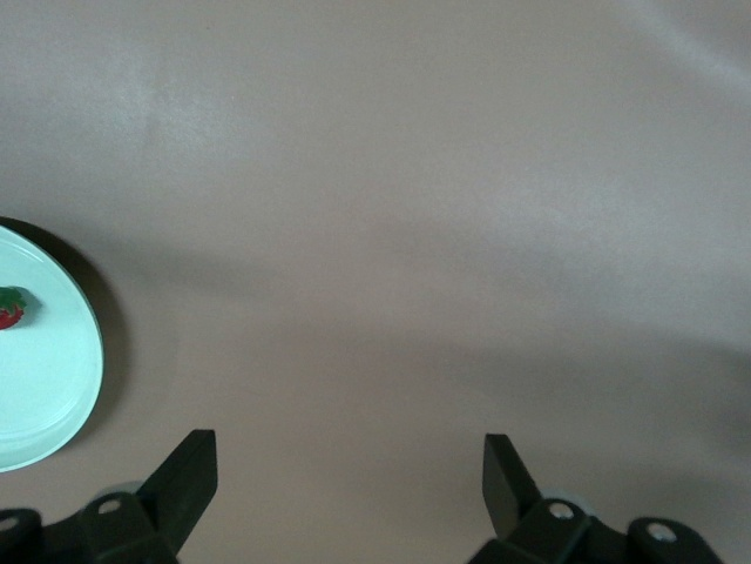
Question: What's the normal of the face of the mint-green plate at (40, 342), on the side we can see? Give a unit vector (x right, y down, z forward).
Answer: (0.03, 0.21, -0.98)

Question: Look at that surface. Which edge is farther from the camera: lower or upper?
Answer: The lower edge

